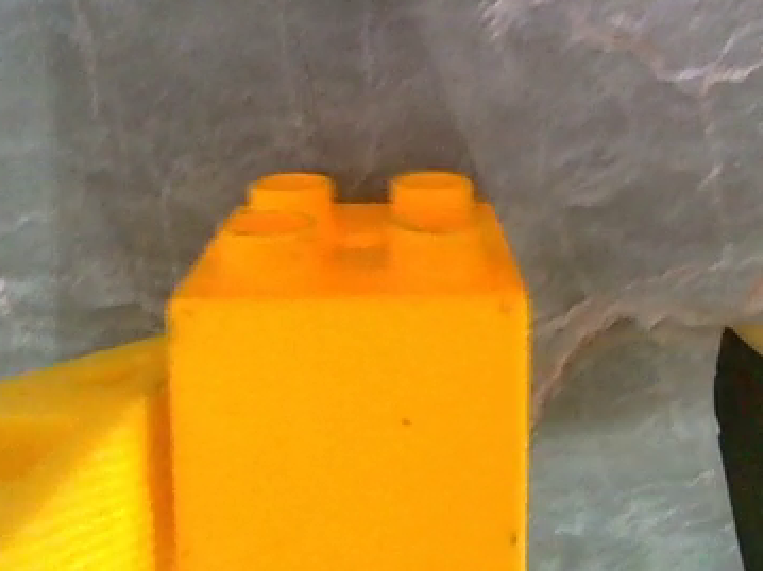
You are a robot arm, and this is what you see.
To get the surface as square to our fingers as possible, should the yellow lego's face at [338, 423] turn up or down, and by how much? Turn it down by 22°
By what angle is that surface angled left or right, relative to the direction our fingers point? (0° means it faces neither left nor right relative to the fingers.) Right by 2°
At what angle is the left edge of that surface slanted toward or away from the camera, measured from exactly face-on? Away from the camera by 7°
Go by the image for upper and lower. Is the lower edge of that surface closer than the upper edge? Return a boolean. False
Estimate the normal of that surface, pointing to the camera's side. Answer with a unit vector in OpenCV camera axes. (-0.07, 0.32, -0.94)
